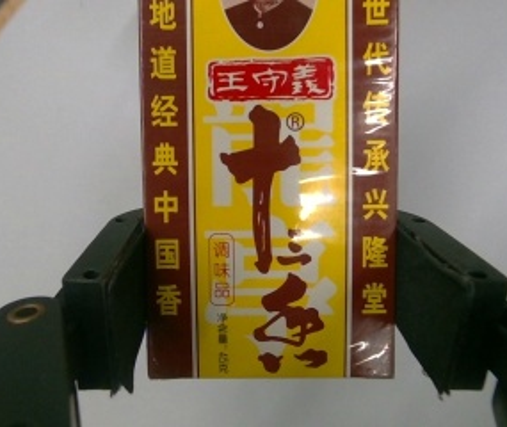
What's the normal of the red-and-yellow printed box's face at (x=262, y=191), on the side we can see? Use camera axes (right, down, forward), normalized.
(0.05, 0.08, -1.00)

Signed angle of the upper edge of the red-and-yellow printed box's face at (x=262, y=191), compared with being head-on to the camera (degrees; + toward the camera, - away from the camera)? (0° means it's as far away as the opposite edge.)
1

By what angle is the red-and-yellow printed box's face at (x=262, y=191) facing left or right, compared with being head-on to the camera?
4 degrees right.

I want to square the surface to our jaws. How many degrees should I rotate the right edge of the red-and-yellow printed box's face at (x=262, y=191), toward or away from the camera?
Turn it 1 degree away from the camera.

